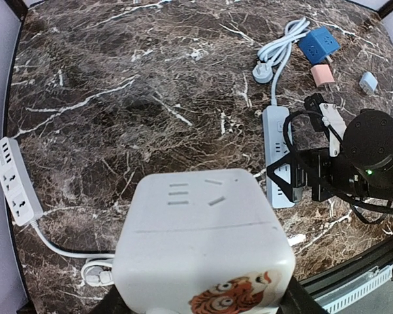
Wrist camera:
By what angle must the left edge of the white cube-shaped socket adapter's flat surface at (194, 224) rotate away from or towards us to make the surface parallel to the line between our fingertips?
turn it 1 deg towards us

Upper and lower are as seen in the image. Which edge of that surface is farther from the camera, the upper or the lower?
upper

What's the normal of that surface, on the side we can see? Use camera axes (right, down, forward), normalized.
[-0.05, -0.90, -0.42]

